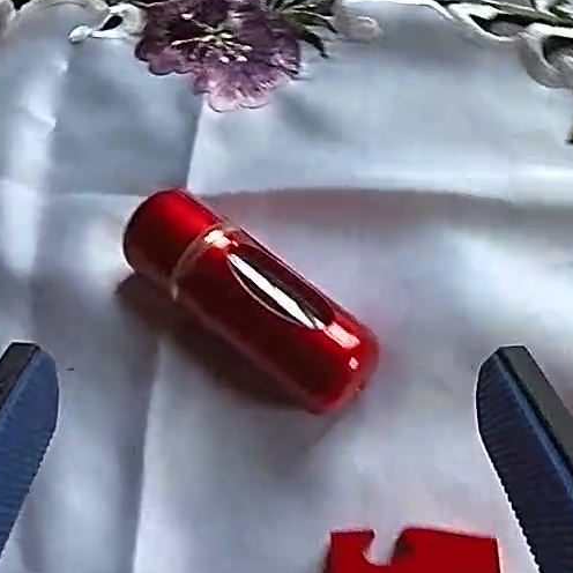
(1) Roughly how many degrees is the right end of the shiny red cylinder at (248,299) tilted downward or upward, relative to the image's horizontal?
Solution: downward by 39°
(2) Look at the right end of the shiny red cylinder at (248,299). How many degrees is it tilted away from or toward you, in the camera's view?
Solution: toward me by 17°
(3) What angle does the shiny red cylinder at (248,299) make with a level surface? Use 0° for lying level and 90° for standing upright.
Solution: 4°
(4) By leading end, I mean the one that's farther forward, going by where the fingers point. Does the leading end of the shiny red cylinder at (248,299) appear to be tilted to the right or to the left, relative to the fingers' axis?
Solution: to the left
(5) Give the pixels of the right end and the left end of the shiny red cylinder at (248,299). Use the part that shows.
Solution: (359,389) and (138,207)
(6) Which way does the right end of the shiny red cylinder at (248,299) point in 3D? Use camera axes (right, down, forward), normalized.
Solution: (0.75, 0.60, -0.26)
